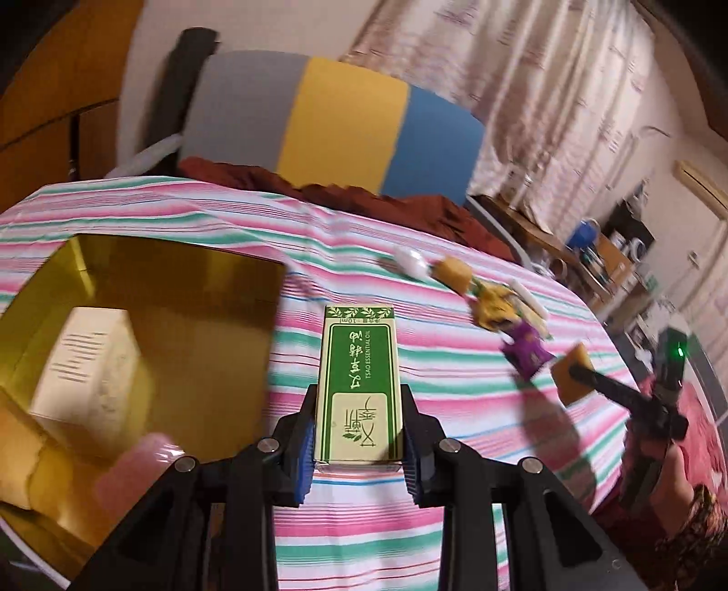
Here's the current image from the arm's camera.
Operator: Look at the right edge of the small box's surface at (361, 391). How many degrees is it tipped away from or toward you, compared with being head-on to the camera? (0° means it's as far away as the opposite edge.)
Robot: toward by 1°
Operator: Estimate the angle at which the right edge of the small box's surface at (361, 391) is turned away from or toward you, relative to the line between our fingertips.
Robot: toward by 2°
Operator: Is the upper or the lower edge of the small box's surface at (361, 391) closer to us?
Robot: lower
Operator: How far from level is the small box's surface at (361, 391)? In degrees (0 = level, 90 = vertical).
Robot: 21°
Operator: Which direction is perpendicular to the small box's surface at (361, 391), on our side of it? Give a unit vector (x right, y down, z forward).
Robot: x=-0.01, y=-0.67, z=-0.74
